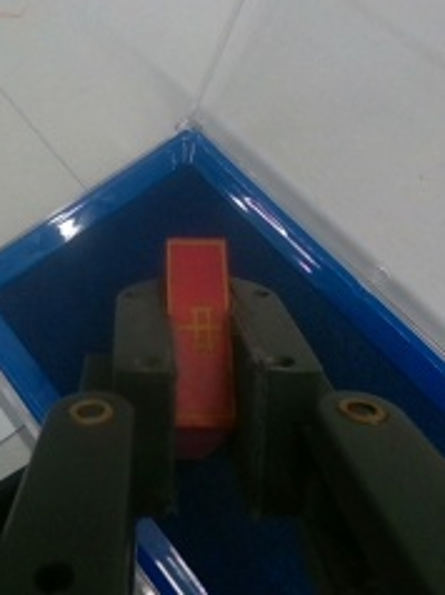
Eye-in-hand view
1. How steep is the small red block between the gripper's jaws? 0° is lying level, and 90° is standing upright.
1°
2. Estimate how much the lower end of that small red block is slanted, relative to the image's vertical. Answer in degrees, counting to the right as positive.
3
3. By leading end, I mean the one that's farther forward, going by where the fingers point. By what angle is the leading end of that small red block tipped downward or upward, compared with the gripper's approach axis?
47° up
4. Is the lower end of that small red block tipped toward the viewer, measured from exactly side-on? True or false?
true
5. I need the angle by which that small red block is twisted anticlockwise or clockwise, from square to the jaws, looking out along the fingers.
1° anticlockwise
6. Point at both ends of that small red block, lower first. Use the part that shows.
x=207, y=456 and x=195, y=237
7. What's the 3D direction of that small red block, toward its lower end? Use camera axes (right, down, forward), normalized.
x=0.07, y=0.91, z=-0.42
